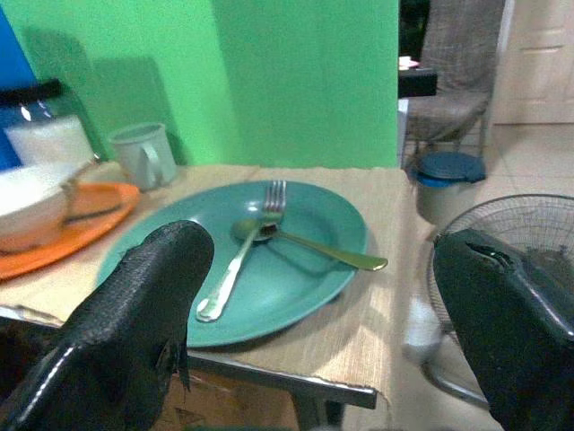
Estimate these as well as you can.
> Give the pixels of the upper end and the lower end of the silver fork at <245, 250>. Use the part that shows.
<288, 183> and <201, 321>
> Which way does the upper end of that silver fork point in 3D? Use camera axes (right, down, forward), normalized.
[0.32, -0.57, 0.75]
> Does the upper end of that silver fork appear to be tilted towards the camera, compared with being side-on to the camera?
No.
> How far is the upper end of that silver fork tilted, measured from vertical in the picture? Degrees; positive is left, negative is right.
-32
